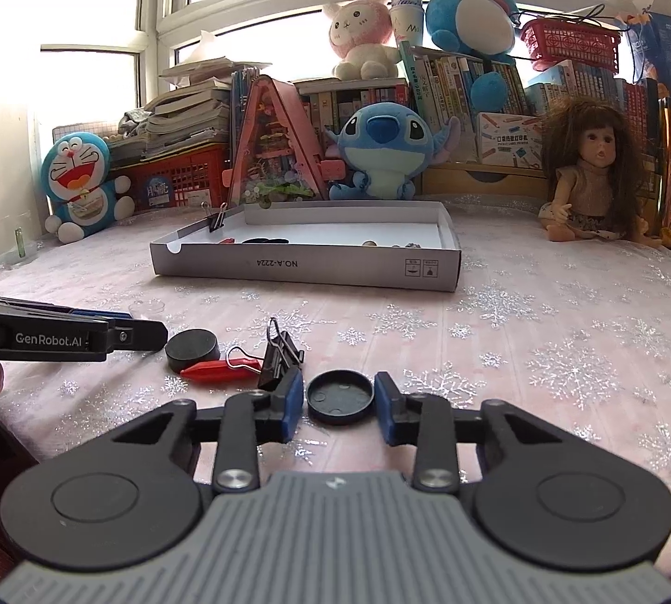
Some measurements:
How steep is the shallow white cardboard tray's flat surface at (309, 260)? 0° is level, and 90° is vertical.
89°.
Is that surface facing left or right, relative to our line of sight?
Left.
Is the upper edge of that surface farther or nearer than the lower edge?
Nearer.
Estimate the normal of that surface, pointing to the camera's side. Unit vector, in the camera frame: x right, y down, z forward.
x=-0.22, y=0.43, z=-0.87
